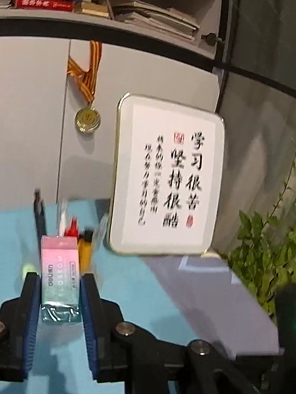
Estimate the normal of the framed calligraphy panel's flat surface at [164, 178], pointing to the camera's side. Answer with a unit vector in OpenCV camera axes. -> x=0.37, y=0.14, z=-0.92
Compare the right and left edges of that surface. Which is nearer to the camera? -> Left.
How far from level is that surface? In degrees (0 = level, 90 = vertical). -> 65 degrees.
